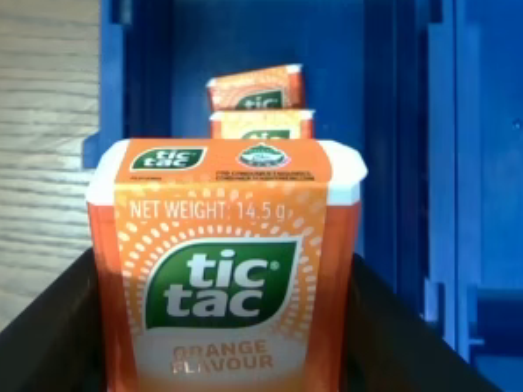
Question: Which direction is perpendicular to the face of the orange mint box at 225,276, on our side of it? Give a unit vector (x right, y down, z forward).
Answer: x=0.07, y=0.43, z=-0.90

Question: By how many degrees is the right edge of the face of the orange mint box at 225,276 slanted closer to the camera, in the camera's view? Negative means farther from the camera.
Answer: -1

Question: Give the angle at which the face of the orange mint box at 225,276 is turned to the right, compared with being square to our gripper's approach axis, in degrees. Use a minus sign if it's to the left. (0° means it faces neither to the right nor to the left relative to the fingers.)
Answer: 4

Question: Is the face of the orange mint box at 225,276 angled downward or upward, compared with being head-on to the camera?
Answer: Downward.

